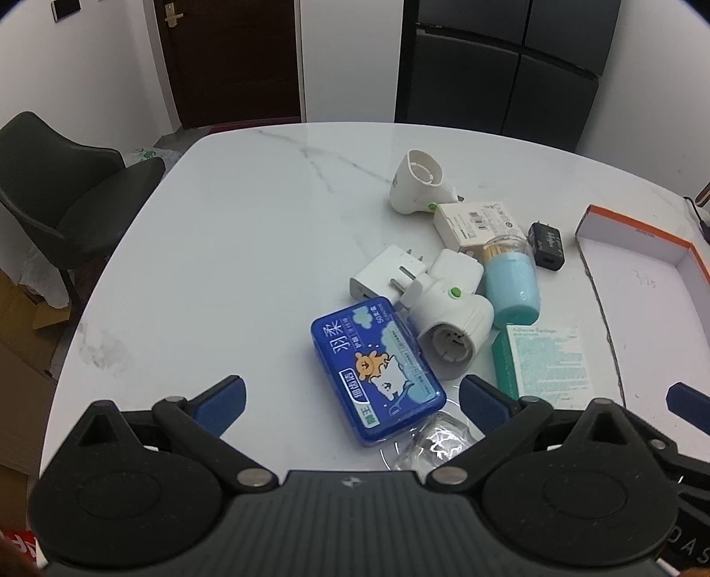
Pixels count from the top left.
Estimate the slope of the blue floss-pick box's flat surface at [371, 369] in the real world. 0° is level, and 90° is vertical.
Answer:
2 degrees.
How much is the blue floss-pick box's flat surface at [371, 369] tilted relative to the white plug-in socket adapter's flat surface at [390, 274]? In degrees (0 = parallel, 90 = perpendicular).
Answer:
10 degrees.
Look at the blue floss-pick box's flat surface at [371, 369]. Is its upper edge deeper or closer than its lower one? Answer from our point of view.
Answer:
Deeper.
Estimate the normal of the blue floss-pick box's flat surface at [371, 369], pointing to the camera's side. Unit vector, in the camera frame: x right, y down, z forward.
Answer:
x=0.01, y=-0.57, z=-0.82
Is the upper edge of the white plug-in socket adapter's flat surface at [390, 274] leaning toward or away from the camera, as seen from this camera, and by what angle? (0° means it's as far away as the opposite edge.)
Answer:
45 degrees away from the camera.
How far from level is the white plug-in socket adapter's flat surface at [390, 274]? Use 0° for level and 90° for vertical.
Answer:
9 degrees.
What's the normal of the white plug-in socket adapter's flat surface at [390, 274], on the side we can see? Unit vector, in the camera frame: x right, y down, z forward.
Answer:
x=-0.10, y=-0.68, z=-0.73
